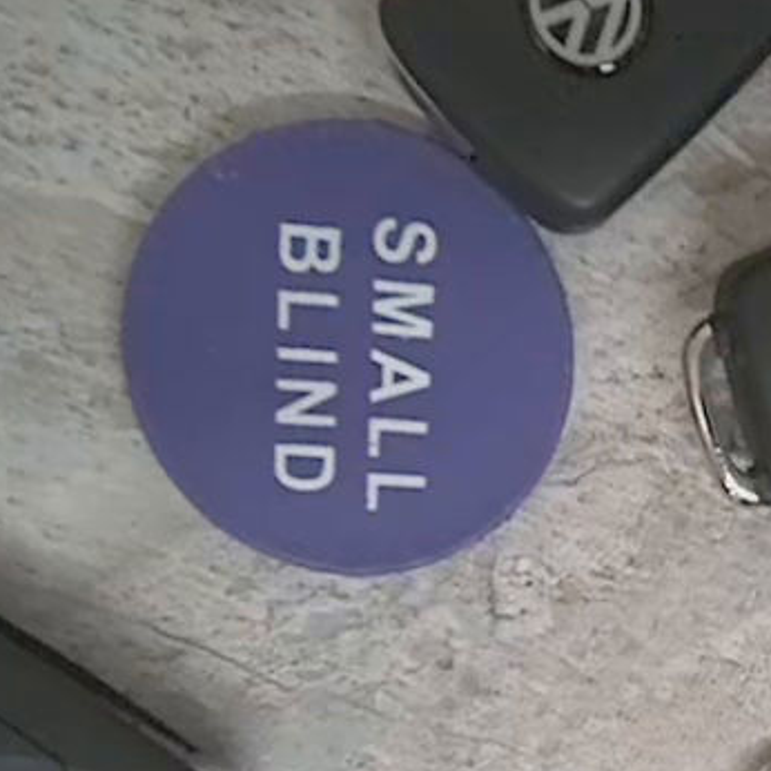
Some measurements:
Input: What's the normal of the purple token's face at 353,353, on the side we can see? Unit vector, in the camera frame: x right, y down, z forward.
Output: (0.05, 0.09, -0.99)
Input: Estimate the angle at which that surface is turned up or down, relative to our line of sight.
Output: 4 degrees down
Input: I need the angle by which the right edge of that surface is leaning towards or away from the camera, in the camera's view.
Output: 2 degrees away from the camera
